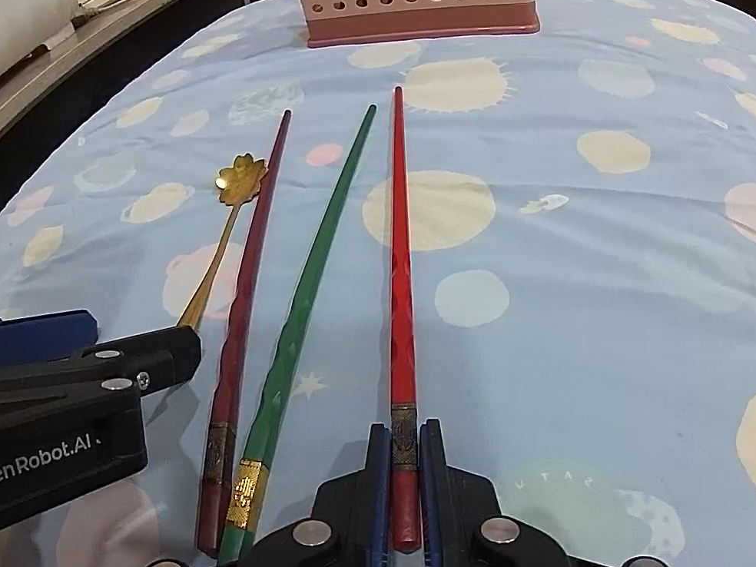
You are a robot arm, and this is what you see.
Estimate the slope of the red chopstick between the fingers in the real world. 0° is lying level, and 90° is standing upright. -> 2 deg
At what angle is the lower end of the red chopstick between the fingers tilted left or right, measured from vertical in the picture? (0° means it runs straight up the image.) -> right by 1 deg
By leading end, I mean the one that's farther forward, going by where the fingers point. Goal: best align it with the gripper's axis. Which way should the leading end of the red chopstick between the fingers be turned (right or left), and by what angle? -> turn it right by 2 deg
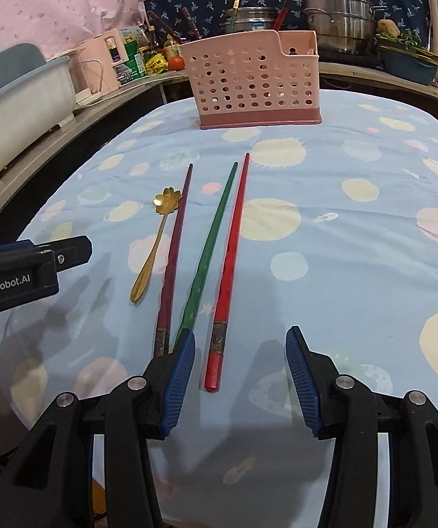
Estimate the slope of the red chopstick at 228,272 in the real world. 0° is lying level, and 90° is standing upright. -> 1 deg
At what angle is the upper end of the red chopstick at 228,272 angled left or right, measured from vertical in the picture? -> right by 9 deg
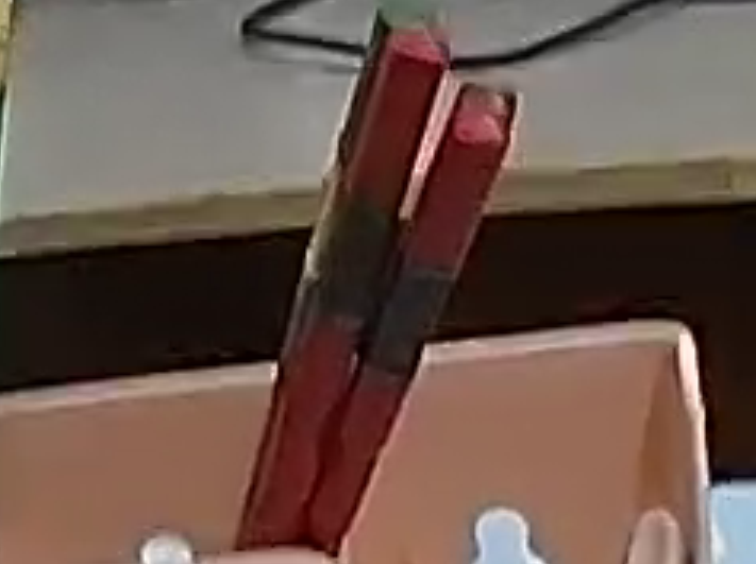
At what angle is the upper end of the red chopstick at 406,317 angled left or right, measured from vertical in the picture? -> right by 21 deg
